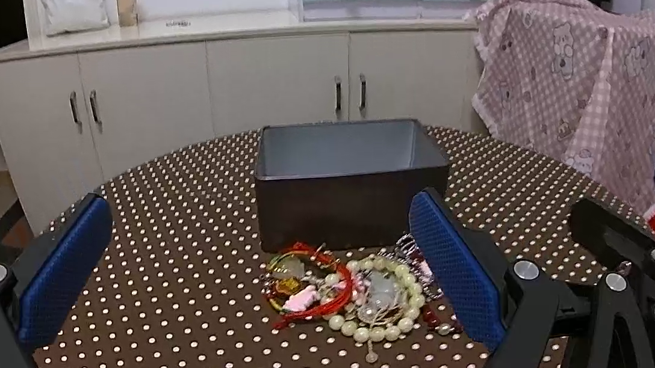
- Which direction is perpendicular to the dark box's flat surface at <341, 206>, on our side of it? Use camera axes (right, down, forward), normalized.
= x=0.10, y=0.52, z=-0.85
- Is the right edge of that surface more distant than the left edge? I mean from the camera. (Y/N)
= Y
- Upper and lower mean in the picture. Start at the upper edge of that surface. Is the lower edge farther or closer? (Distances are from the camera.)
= Farther.
